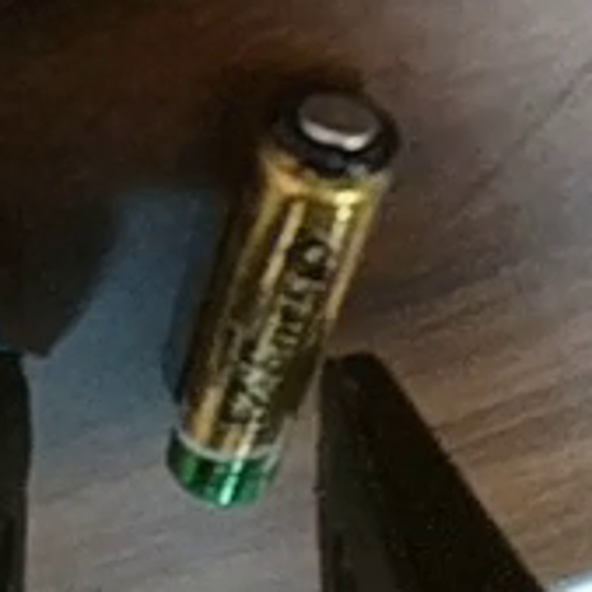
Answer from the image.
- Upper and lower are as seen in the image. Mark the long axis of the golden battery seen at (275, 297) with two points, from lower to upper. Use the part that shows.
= (196, 499) and (347, 92)
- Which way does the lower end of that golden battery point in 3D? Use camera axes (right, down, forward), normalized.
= x=-0.27, y=0.73, z=0.63
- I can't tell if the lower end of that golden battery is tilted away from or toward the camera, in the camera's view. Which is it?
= away from the camera
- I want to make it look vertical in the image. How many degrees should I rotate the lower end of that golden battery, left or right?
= turn it right by 20 deg
